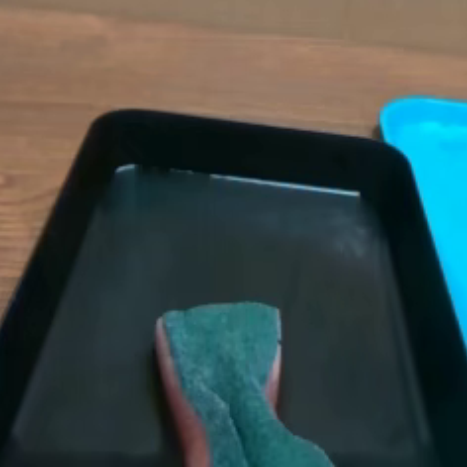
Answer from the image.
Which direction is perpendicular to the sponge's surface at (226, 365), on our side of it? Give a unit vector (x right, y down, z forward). [0.18, -0.68, -0.71]
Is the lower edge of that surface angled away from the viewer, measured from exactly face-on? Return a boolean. False
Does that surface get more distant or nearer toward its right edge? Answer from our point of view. More distant.
